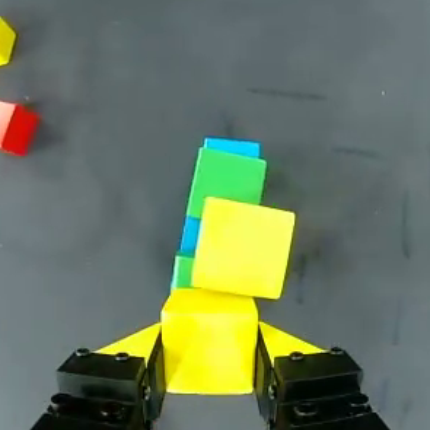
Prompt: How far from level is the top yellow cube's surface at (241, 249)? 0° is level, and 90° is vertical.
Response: 1 degree

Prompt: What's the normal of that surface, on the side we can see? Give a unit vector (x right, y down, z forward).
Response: [0.04, -0.01, -1.00]

